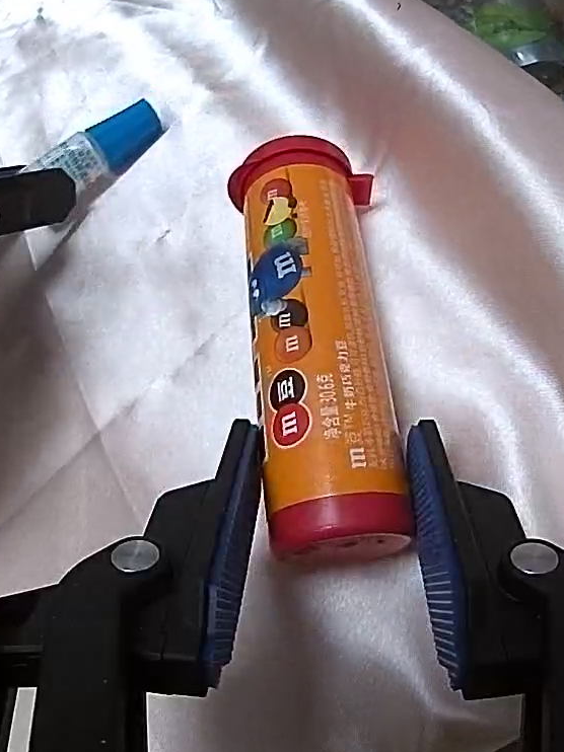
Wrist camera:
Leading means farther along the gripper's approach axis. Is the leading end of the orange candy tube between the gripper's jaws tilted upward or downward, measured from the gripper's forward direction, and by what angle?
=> 39° up.
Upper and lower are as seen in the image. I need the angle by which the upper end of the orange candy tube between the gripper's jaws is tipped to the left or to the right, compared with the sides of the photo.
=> 8° left.
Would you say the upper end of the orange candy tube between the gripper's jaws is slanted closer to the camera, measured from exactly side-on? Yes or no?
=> No.
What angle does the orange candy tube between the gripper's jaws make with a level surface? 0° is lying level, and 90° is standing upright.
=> 2°.
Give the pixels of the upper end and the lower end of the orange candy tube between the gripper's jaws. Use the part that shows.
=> x=290, y=135 and x=354, y=562
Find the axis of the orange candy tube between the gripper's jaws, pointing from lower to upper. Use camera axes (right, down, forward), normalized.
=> [-0.09, -0.87, 0.48]
